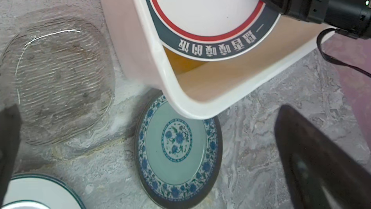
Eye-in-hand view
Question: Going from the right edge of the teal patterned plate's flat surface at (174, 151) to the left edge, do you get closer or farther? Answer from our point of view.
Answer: closer

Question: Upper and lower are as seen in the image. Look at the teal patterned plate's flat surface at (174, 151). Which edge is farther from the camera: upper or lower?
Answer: the lower edge

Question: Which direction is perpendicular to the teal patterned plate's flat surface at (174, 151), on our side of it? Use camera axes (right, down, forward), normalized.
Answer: x=0.52, y=0.08, z=-0.85

